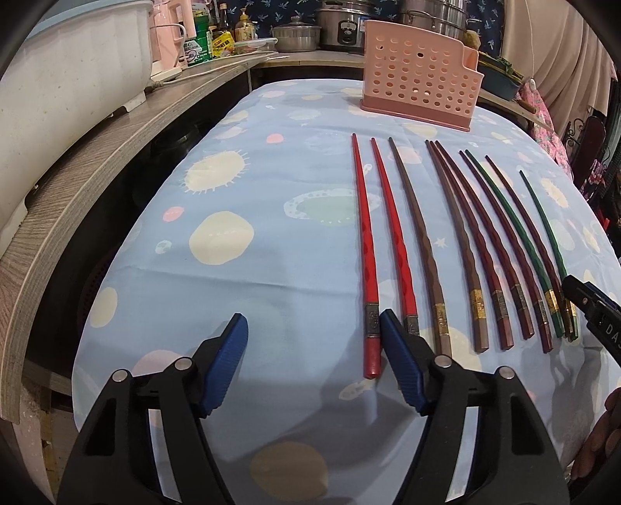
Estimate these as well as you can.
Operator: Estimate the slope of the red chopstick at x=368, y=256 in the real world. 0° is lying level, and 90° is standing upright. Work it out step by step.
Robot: Ends: lower x=372, y=378; upper x=353, y=133
Axis, upper to lower (right, down, forward): x=-0.08, y=0.80, z=-0.59
Up: x=-0.02, y=-0.59, z=-0.80
Result: 0 deg
